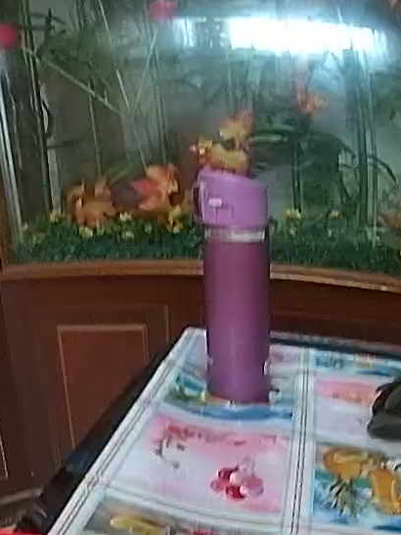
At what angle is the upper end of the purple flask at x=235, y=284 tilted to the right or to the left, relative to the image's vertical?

0°

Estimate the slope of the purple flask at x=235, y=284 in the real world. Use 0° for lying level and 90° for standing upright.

88°

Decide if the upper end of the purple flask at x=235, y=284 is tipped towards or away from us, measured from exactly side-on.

towards

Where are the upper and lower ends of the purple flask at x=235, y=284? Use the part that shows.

x=232, y=167 and x=233, y=403

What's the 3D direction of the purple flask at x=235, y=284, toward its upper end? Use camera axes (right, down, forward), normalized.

[0.00, -0.98, -0.19]

